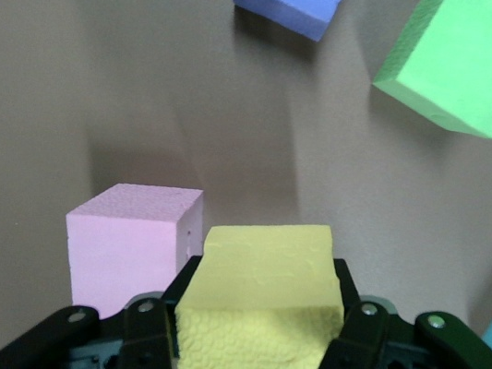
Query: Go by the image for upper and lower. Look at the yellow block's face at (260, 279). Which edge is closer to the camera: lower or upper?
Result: Lower
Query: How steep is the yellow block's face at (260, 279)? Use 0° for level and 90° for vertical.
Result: 87 degrees
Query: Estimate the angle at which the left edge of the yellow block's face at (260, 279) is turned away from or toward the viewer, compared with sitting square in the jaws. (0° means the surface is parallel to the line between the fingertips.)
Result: 1 degree toward
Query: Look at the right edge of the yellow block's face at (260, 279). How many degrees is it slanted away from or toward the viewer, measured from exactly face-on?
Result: 3 degrees toward
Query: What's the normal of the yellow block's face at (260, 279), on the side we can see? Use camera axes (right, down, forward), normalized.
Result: (-0.03, -0.95, -0.30)
